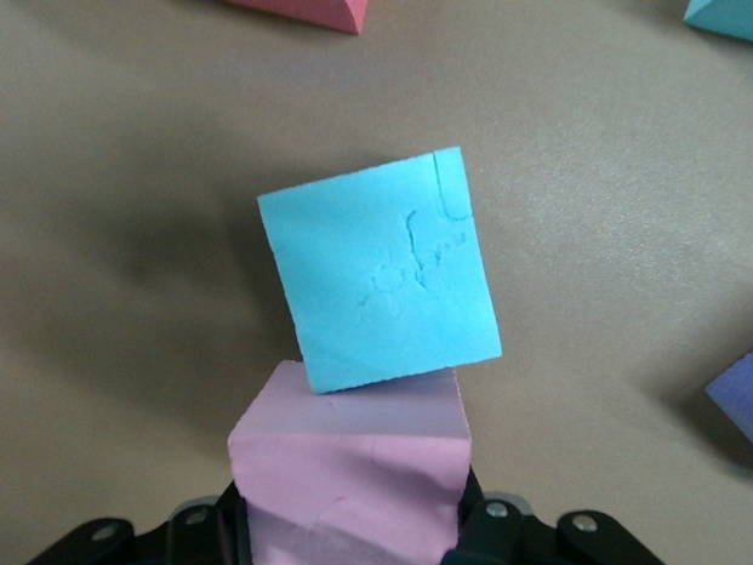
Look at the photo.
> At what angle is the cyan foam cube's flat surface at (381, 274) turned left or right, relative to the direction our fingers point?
Left by 2 degrees.
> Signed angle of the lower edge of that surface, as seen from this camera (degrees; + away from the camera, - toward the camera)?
7
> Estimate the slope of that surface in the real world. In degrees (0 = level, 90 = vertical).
2 degrees.
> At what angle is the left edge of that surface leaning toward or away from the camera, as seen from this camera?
Away by 3 degrees.
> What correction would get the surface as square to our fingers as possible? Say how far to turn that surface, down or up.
Turn it up by 3 degrees.
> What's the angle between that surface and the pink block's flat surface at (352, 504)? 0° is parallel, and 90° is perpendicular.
2 degrees.
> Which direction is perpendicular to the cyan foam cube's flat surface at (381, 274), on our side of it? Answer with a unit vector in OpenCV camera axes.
(-0.06, 0.14, -0.99)
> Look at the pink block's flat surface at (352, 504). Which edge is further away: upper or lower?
Lower.
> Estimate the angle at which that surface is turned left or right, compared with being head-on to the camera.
Left by 8 degrees.
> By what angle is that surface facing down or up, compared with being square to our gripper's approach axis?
Down by 4 degrees.
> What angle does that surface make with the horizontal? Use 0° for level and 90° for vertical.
2 degrees.
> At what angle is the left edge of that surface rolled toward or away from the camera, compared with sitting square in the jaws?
Away by 3 degrees.
